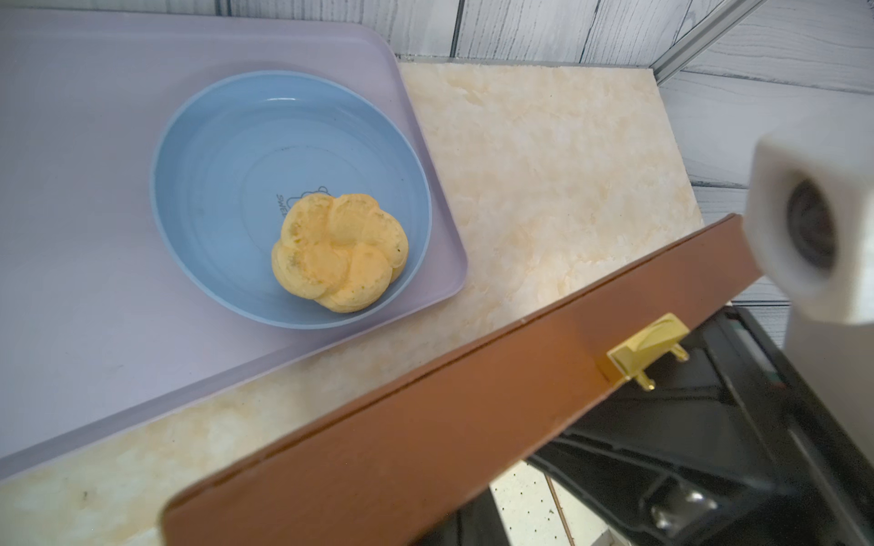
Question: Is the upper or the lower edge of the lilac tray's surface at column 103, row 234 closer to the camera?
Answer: The lower edge.

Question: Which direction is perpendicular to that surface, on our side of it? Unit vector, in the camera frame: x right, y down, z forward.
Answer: x=0.34, y=-0.19, z=-0.92

